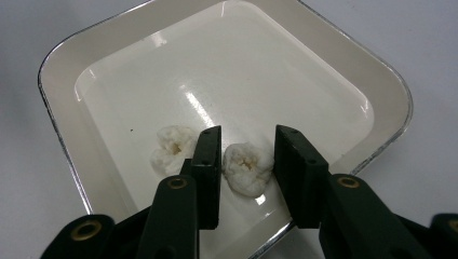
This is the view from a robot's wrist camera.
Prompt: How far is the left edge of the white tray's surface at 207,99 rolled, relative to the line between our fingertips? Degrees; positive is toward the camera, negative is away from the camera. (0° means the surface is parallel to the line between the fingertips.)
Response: -2

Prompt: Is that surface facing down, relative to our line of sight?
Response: no

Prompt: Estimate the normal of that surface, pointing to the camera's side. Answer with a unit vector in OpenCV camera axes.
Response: x=-0.03, y=-0.47, z=-0.88

